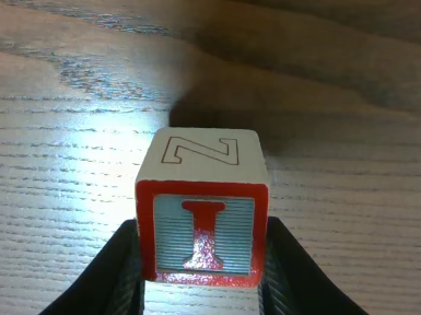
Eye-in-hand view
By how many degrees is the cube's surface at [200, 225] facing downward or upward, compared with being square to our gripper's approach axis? Up by 6°.
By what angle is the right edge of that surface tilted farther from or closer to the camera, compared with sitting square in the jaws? Closer by 2°.
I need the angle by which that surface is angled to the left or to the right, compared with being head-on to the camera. Left by 3°.
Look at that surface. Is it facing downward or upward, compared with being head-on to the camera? Down.
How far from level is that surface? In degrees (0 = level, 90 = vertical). 1°.
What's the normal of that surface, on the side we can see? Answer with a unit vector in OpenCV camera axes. x=-0.01, y=0.42, z=-0.91
